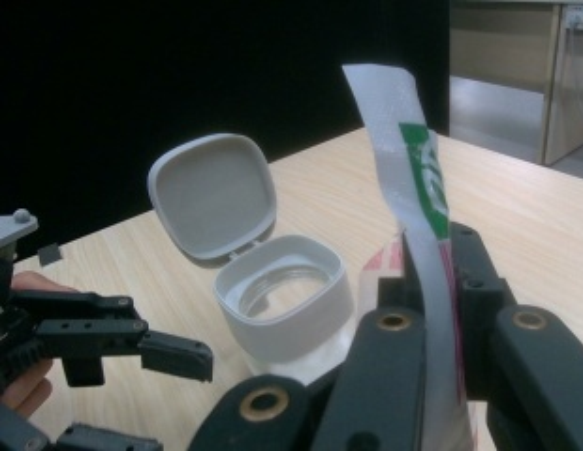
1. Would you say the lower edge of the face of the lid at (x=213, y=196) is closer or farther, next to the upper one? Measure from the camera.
Farther.
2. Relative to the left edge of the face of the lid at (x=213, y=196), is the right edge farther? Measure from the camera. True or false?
True.
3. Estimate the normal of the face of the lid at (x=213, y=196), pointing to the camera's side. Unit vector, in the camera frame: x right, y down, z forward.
[0.59, 0.33, -0.74]
